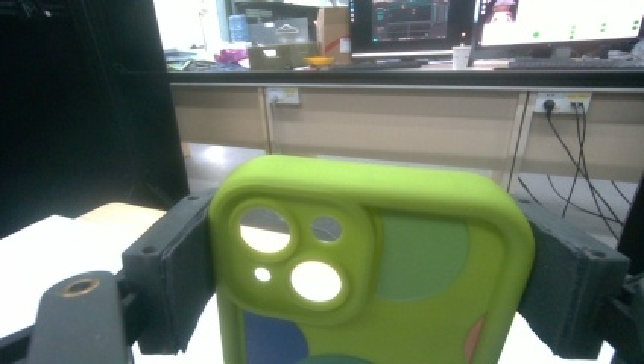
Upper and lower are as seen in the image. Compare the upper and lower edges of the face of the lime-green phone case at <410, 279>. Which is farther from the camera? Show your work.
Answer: Normal (right, down, forward): [-0.12, 0.29, -0.95]
Result: lower
